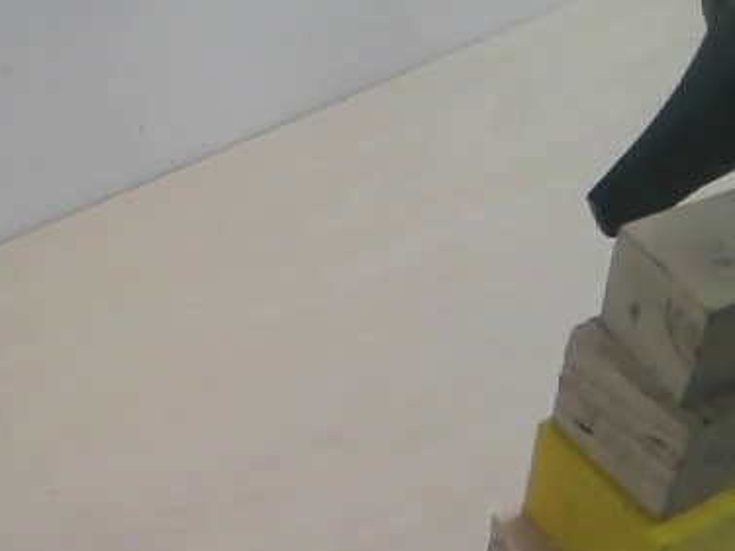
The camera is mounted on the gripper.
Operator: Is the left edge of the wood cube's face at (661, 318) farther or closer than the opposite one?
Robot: farther
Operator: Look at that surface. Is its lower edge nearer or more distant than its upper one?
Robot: more distant
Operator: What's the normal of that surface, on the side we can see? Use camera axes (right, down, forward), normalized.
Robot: (-0.88, 0.38, -0.30)
